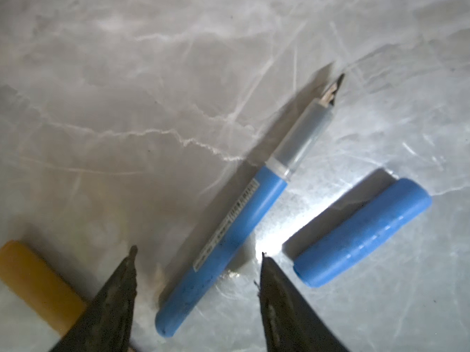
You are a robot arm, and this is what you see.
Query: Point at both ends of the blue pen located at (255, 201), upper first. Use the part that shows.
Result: (346, 75) and (159, 333)
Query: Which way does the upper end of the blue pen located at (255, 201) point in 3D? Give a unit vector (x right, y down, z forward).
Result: (0.60, -0.79, -0.09)
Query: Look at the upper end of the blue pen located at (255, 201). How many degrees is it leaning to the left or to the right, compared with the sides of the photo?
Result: 36 degrees right
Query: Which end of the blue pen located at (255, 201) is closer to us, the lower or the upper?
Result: upper
